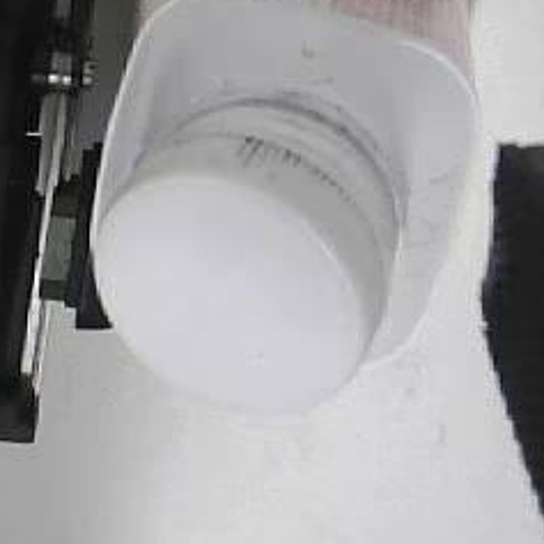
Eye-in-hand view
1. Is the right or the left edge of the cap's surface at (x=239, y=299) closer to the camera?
the right edge
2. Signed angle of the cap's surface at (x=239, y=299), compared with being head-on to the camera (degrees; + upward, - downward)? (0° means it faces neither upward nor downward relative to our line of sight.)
-33
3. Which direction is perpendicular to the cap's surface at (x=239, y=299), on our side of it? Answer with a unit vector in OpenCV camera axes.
x=-0.23, y=0.50, z=-0.83
